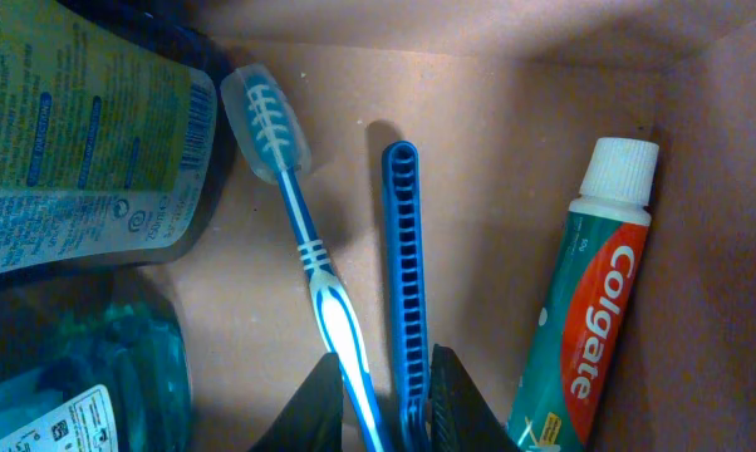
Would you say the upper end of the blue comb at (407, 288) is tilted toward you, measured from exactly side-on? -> yes
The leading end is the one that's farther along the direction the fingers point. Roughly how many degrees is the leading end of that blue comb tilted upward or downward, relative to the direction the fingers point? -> up by 71 degrees
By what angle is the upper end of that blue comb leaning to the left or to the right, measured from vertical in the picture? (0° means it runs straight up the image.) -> left by 3 degrees
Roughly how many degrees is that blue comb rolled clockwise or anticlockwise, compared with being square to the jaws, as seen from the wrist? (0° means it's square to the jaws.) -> anticlockwise by 4 degrees
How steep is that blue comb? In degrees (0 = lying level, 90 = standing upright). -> 2 degrees
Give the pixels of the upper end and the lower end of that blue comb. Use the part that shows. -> (398, 141) and (416, 451)
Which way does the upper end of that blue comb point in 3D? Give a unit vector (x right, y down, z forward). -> (-0.07, -0.99, -0.10)
